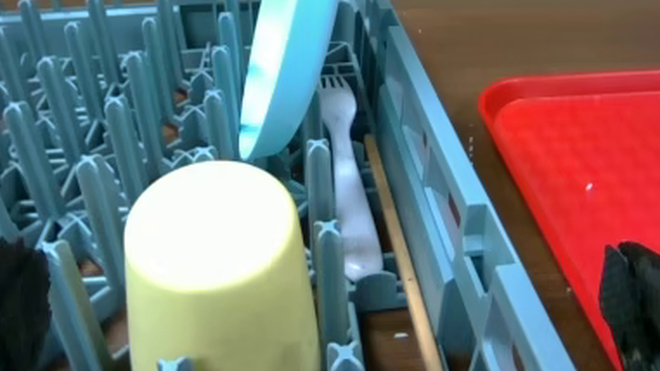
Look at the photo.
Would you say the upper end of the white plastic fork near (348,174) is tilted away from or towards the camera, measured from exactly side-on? Away
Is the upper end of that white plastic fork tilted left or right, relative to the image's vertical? Left
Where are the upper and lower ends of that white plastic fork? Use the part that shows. (331,75) and (365,279)
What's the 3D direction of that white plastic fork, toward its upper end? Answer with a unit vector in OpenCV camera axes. (-0.10, -0.78, 0.62)
